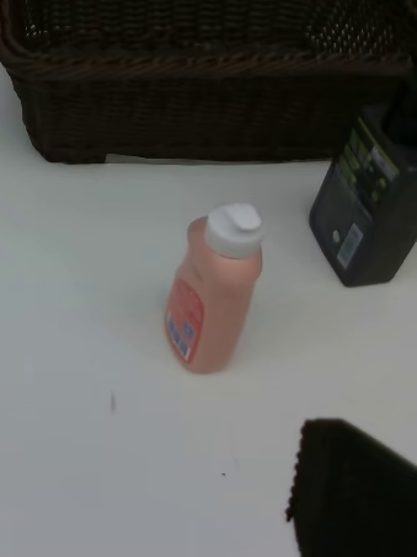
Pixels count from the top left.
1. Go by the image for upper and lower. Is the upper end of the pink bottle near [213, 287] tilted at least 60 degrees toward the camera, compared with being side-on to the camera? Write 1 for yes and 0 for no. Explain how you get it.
Ends: upper [233, 201]; lower [194, 372]
Axis, lower to upper (right, down, forward): (0.16, -0.73, -0.66)
Result: 0
